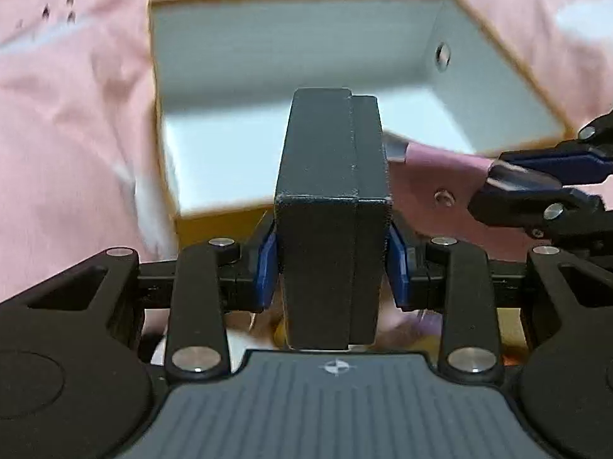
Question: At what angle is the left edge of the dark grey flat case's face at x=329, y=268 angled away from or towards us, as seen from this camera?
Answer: 3° away.

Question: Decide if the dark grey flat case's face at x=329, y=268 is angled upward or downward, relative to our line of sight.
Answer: Down.

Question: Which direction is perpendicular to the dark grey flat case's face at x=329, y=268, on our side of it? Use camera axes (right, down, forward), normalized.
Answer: (-0.09, 0.56, -0.82)

